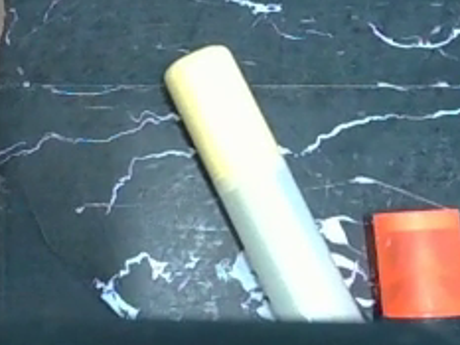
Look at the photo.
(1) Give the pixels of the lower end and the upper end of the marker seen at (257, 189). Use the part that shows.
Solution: (325, 335) and (194, 52)
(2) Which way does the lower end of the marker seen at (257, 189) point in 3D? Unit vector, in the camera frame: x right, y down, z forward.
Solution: (0.41, 0.91, 0.00)
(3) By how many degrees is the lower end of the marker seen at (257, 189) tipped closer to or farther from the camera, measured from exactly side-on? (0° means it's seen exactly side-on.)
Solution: Farther by 2°.
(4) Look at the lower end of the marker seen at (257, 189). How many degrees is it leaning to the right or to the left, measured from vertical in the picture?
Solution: Right by 25°.
